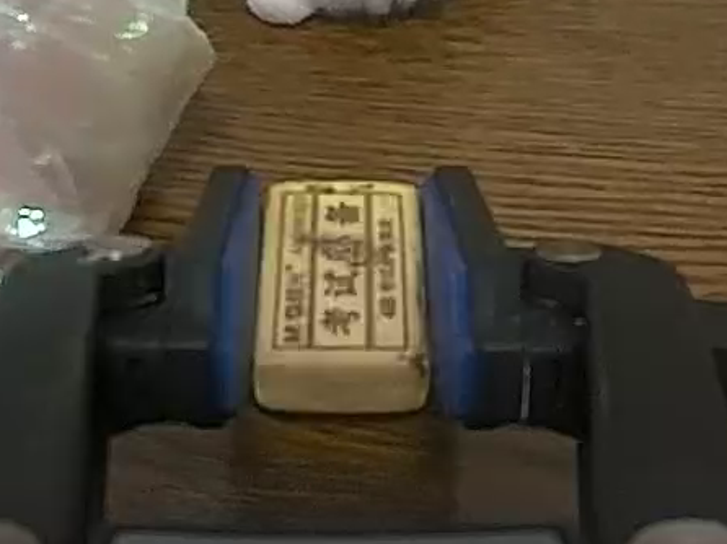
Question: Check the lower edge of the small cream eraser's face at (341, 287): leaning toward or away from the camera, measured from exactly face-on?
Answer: toward

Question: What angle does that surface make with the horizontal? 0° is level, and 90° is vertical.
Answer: 10°

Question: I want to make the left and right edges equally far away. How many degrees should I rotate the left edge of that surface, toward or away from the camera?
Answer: turn it 3° away from the camera

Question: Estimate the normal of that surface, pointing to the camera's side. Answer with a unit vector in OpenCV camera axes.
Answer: x=0.06, y=-0.54, z=-0.84

